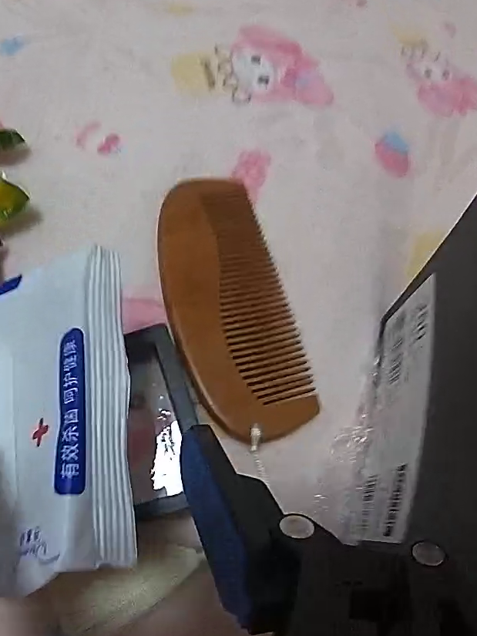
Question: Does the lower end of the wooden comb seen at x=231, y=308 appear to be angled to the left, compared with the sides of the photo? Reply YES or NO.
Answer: NO

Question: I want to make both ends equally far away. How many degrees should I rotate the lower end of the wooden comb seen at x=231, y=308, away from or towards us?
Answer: Turn it away from us by 25 degrees.

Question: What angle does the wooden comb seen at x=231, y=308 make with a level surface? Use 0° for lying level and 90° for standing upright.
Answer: 3 degrees.

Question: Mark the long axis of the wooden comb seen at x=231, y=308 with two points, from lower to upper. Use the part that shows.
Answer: x=265, y=440 and x=189, y=179

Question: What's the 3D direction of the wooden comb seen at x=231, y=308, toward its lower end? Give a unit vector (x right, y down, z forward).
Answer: x=0.27, y=0.89, z=-0.37

